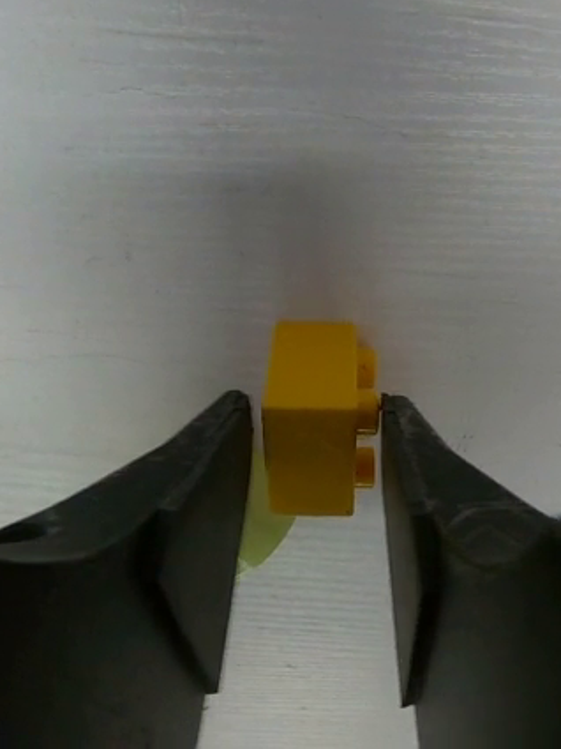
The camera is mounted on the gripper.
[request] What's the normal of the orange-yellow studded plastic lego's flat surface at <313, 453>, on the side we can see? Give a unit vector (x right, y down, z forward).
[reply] x=-0.07, y=0.60, z=-0.80
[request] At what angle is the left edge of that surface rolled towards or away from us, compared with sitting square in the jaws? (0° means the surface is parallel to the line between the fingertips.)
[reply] Towards us by 1 degree.
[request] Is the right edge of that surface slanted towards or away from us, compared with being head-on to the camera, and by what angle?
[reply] Towards us by 2 degrees.
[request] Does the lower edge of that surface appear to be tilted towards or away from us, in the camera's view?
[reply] Away from us.
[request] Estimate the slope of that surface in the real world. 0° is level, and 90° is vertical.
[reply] 1 degree.
